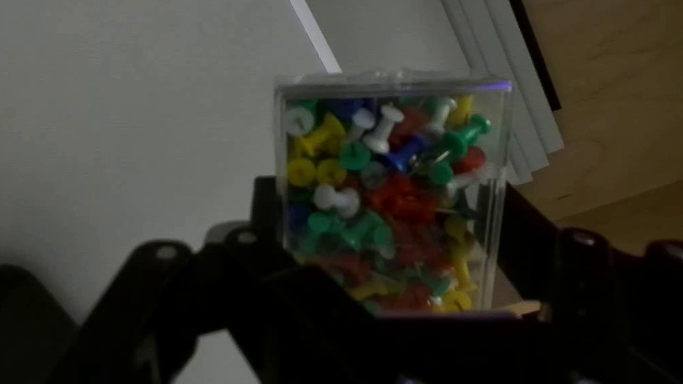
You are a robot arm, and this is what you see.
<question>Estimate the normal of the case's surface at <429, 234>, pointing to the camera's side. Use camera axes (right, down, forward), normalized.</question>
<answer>[0.09, 0.23, -0.97]</answer>
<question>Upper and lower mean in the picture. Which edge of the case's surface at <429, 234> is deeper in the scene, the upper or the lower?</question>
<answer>Lower</answer>
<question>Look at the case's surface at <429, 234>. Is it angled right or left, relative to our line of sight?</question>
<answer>Right</answer>
